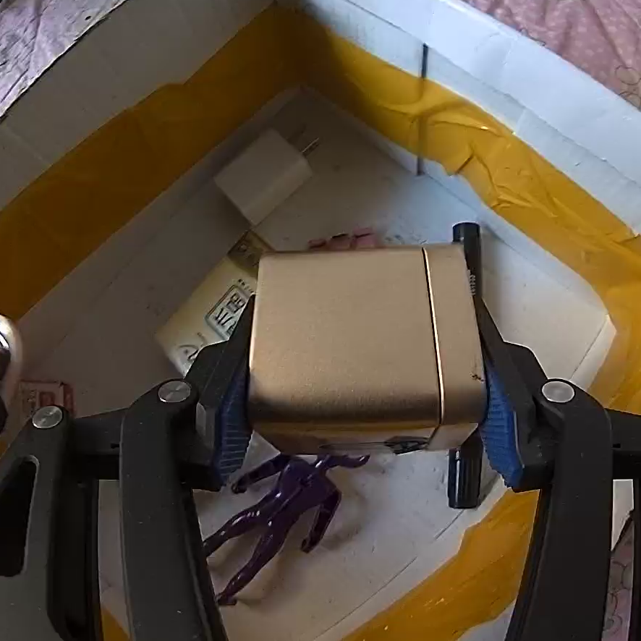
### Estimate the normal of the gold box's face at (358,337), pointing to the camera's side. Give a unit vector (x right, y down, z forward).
(-0.12, -0.34, -0.93)

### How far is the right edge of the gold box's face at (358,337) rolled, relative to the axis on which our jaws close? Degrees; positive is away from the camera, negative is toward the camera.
-2

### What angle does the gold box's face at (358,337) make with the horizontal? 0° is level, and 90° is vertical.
13 degrees

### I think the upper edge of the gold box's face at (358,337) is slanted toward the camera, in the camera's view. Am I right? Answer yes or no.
no

